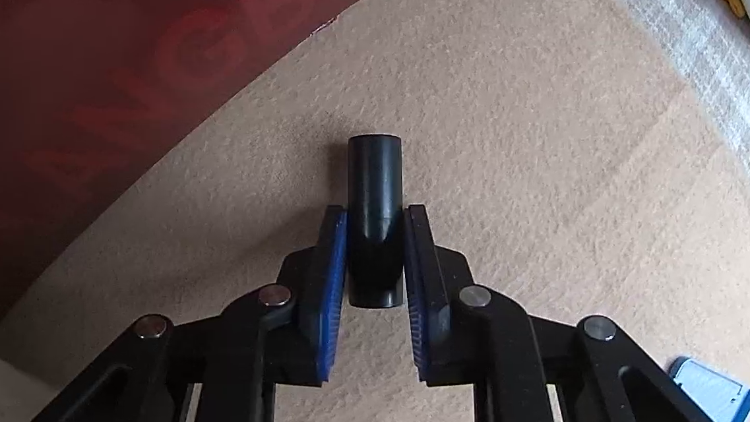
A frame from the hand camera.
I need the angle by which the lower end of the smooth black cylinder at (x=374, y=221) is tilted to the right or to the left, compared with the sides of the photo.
1 deg to the right.
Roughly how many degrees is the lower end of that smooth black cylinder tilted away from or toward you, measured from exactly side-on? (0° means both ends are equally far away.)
3 deg toward me.
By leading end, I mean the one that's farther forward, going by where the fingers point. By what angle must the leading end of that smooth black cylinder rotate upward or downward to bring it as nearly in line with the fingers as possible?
Turn it 57 deg downward.
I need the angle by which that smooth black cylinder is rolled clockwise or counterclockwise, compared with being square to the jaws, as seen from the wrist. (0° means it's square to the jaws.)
2 deg counterclockwise.
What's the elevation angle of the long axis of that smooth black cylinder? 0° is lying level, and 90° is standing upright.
1 deg.
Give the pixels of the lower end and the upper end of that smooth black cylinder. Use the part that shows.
(x=375, y=308) and (x=372, y=134)
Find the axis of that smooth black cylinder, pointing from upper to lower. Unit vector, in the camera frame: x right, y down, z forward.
x=0.02, y=1.00, z=-0.07
